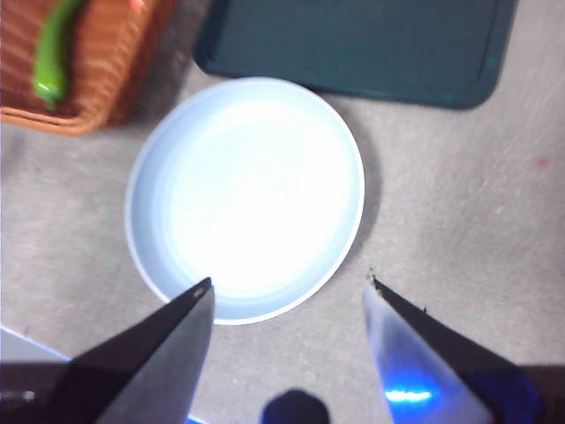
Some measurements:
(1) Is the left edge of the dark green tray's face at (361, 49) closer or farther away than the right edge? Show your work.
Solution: Normal (right, down, forward): (-0.29, -0.24, -0.92)
Result: farther away
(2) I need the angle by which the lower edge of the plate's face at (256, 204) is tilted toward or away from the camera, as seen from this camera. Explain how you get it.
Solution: Normal (right, down, forward): (-0.29, -0.22, -0.93)
Result: toward the camera by 15°
